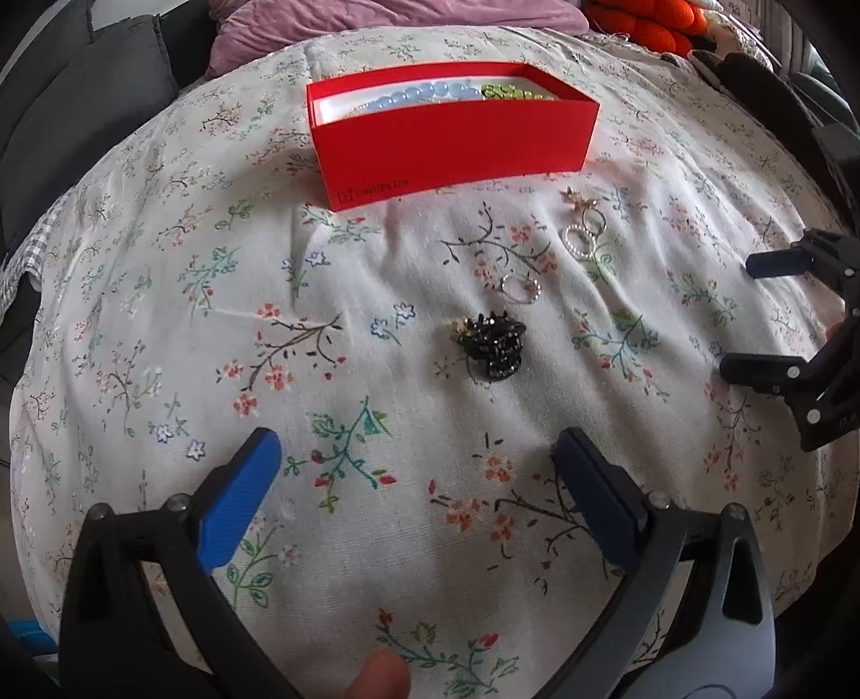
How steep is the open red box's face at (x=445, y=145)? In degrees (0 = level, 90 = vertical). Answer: 89 deg.
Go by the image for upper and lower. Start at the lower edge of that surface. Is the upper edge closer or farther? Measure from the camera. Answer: Closer.
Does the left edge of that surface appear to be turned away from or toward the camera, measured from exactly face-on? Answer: Toward the camera.
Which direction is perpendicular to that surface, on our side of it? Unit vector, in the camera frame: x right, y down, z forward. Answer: (0.30, 0.84, -0.45)
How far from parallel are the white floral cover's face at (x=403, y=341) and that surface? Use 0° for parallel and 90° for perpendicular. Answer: 89 deg.
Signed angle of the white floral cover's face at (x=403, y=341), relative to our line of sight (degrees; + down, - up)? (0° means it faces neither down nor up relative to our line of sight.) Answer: -29
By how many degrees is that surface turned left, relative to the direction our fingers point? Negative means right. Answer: 5
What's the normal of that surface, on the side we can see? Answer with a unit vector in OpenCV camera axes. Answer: (-0.01, -0.45, -0.89)
